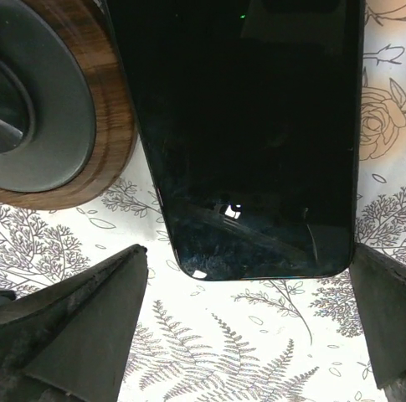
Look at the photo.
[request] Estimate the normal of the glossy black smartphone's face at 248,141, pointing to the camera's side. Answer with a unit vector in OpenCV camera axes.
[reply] (-0.18, 0.51, -0.84)
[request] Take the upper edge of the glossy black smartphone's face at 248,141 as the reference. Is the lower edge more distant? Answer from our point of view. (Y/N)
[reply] Y
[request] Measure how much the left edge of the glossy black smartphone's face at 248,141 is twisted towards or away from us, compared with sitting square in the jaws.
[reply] 4° away from us
